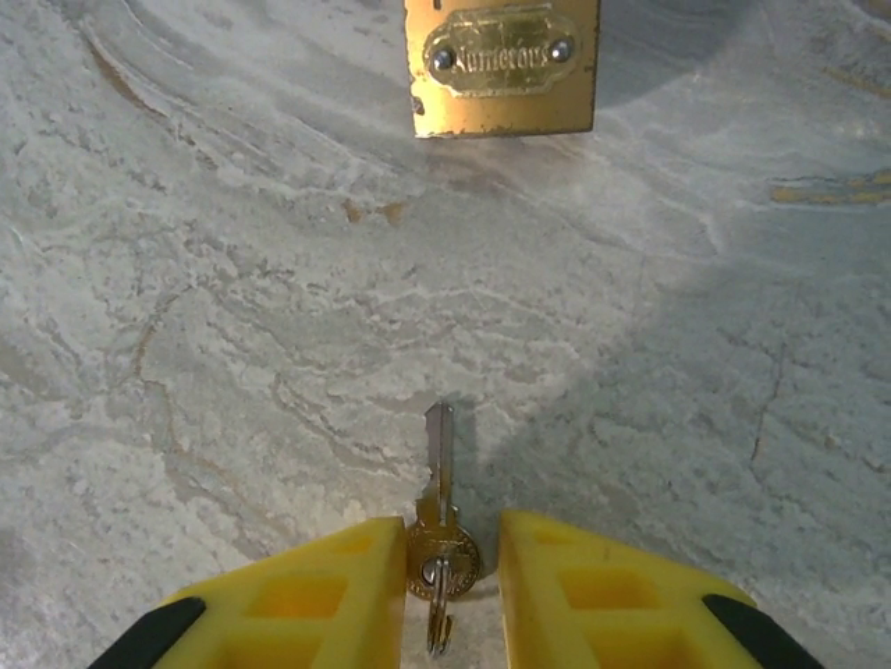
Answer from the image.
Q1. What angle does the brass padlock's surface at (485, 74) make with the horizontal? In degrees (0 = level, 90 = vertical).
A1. 28 degrees

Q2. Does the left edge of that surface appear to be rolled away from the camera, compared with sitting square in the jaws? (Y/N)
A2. Y

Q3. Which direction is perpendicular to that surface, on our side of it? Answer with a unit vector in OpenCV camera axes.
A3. x=-0.18, y=0.42, z=-0.89

